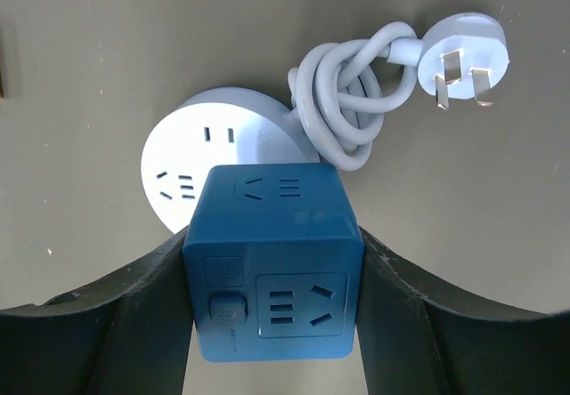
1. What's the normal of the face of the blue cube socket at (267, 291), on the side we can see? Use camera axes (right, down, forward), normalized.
x=0.03, y=0.40, z=-0.92
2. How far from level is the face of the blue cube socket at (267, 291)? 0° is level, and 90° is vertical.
12 degrees
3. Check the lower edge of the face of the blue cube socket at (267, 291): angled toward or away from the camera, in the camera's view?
Away from the camera
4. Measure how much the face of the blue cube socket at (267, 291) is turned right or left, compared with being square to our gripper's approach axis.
1 degree right
